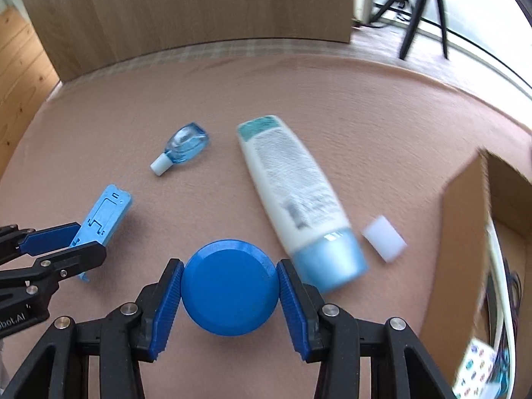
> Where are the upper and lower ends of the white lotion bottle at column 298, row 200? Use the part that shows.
column 250, row 118 and column 340, row 286
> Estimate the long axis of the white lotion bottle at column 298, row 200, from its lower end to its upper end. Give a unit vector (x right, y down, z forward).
x=-0.38, y=-0.80, z=0.47
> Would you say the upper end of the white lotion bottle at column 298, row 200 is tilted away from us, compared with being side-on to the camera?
yes
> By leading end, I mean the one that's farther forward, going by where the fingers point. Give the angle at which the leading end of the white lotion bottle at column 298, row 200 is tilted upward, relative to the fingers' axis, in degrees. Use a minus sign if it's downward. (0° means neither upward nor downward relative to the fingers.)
42
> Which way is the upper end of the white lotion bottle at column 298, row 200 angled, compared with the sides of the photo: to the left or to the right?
to the left
